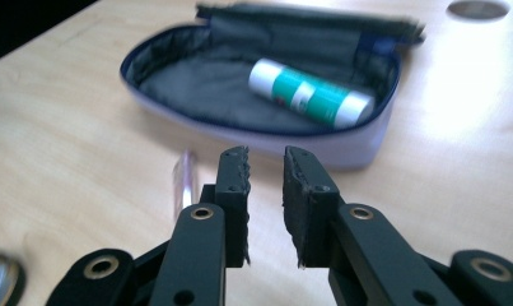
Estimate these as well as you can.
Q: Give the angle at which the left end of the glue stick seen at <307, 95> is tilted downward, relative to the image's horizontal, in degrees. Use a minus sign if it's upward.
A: -22
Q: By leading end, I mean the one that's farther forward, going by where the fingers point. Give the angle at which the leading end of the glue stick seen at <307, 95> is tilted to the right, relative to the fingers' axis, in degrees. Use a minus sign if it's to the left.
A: -46
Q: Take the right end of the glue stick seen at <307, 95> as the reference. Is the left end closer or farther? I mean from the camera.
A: Farther.
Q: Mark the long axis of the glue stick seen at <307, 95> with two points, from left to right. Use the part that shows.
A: <250, 71> and <368, 119>
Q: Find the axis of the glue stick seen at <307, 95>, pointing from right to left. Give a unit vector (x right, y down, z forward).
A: x=-0.72, y=-0.45, z=0.52
